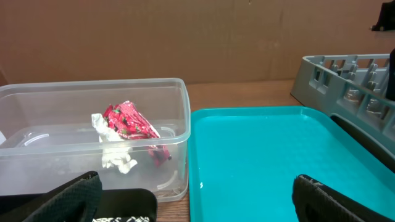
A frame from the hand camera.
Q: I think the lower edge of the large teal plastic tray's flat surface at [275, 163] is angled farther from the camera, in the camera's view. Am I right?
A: no
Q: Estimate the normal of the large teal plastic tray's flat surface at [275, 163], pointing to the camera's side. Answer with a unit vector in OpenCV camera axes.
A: x=0.00, y=-0.86, z=-0.51
